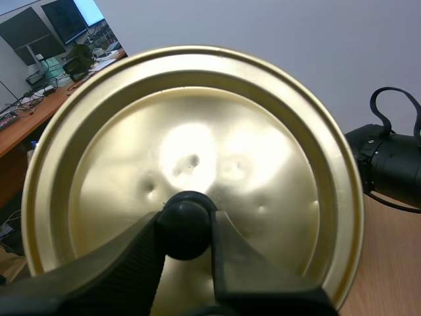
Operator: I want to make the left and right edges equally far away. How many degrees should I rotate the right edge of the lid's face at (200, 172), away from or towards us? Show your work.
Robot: Normal (right, down, forward): x=-0.03, y=-0.07, z=-1.00
Result: Turn it away from us by 4°
